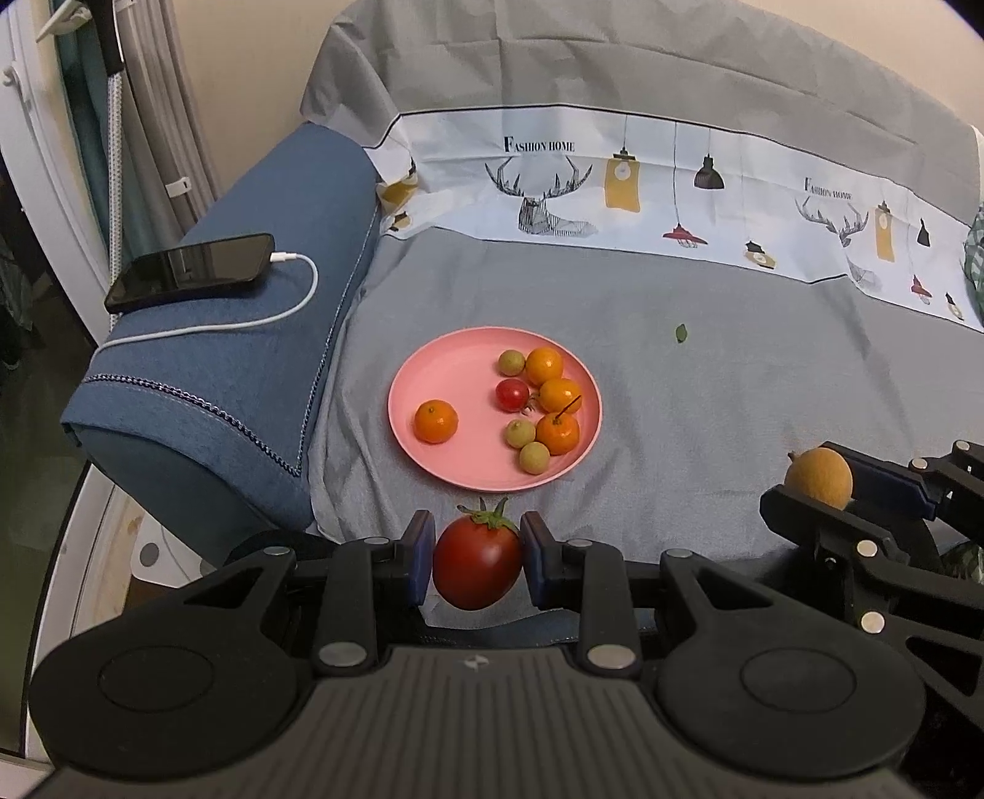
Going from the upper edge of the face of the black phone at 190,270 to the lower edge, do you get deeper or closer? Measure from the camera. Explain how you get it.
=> Normal (right, down, forward): x=0.12, y=-0.60, z=-0.79
Result: Closer
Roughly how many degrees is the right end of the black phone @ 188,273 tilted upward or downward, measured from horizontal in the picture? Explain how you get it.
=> Ends: right 275,255; left 103,295
Result: 13° upward
